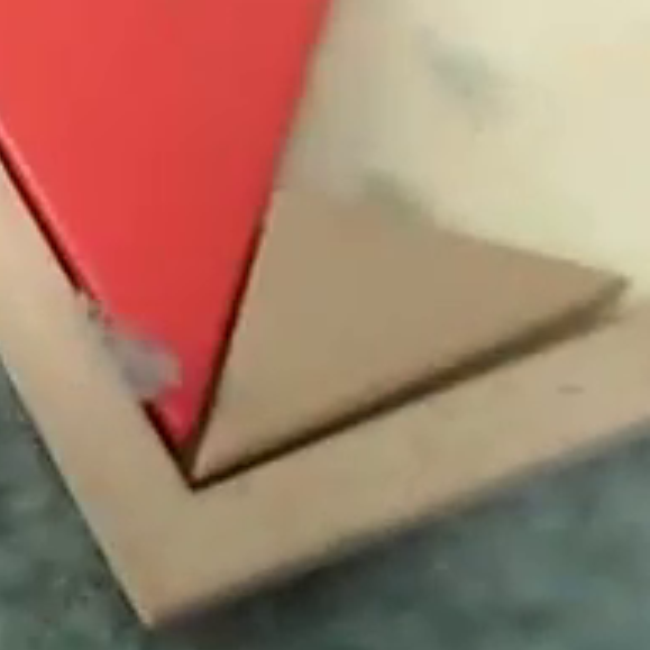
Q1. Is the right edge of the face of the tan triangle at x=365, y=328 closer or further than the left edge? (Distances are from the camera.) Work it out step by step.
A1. Normal (right, down, forward): (0.15, -0.33, -0.93)
Result: Further

